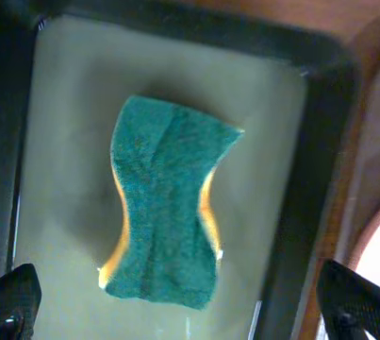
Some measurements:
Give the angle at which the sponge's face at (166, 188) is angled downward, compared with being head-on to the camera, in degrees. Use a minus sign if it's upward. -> 11
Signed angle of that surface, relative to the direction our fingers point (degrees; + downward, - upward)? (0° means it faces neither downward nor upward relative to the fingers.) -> -18
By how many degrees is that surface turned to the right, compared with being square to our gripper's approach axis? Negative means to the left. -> 6
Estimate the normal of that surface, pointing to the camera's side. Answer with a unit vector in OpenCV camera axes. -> [0.13, 0.14, -0.98]
